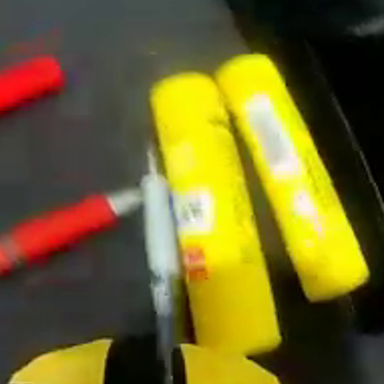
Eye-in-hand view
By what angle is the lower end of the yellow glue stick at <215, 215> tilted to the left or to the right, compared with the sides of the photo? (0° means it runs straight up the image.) 11 degrees to the right
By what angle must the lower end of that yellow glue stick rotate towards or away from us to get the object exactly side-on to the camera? Turn it 15 degrees away from us
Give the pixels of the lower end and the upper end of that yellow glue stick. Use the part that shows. <241, 357> and <184, 73>
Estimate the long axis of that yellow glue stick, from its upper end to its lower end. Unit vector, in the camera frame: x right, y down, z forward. (0.18, 0.94, -0.29)
